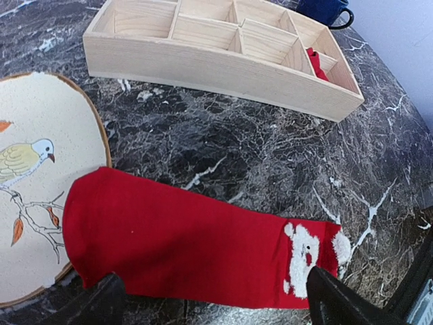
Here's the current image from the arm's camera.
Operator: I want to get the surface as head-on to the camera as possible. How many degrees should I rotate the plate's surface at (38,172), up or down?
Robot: turn it 23° down
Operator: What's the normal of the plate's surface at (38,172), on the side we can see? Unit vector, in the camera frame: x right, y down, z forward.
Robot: x=0.25, y=-0.39, z=-0.88
